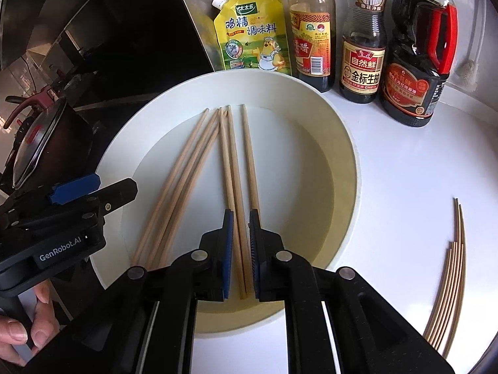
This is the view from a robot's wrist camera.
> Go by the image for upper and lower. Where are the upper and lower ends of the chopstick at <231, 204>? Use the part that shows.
<220, 108> and <244, 298>
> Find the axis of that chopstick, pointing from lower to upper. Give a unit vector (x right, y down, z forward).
(-0.16, -0.88, 0.45)
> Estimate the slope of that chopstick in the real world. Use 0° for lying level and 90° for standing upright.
2°
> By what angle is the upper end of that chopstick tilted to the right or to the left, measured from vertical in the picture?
7° left
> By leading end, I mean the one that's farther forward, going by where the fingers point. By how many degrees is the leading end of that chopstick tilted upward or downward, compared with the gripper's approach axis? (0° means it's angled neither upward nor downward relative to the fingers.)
43° up
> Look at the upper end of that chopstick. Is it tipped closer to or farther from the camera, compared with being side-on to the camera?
farther
